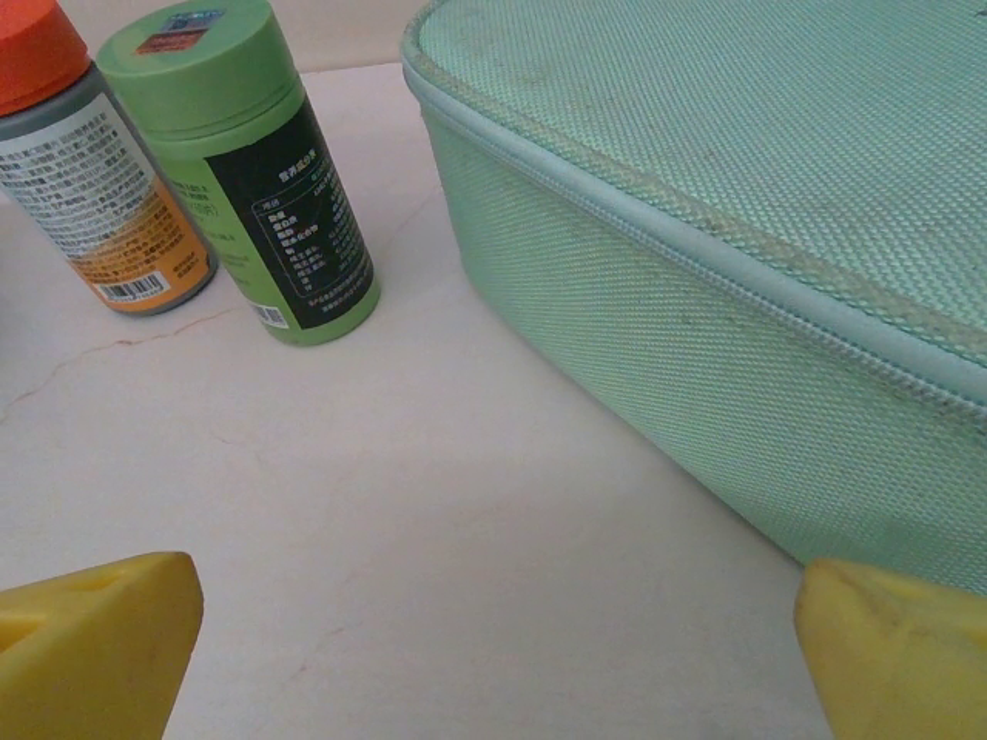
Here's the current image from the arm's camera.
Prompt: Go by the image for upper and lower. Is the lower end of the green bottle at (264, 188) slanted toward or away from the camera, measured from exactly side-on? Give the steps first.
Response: Ends: lower (340, 335); upper (170, 7)
Axis, upper to lower (right, down, forward): [0.15, 0.61, 0.78]
Result: Away from the camera

